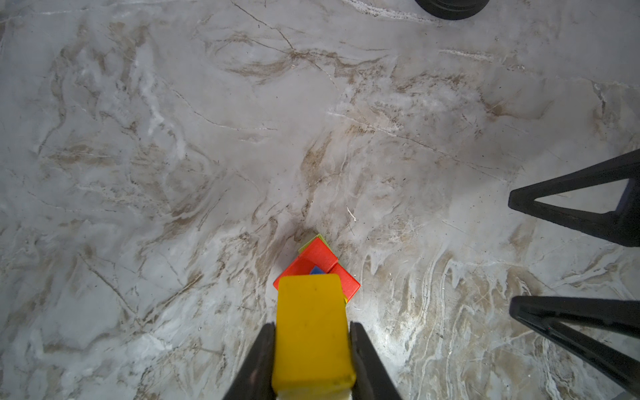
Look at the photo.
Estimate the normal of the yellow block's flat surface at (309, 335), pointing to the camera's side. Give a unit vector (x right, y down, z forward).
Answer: (0.00, -0.80, -0.61)
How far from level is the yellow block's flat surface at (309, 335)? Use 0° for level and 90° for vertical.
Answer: 45°
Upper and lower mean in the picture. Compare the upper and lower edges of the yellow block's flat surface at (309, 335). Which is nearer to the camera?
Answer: The lower edge
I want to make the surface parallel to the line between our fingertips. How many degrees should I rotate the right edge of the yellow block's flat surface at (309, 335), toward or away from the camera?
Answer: Turn it 1° away from the camera
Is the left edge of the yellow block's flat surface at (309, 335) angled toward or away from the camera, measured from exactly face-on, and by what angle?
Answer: 2° away from the camera
